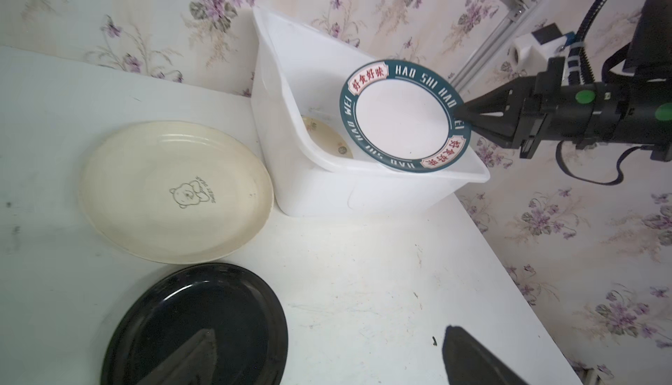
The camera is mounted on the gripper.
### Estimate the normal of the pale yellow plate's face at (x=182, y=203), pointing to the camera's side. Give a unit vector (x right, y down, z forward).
[0.47, -0.58, -0.67]

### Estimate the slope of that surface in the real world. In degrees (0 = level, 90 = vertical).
1 deg.

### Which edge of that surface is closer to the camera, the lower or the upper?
Lower.

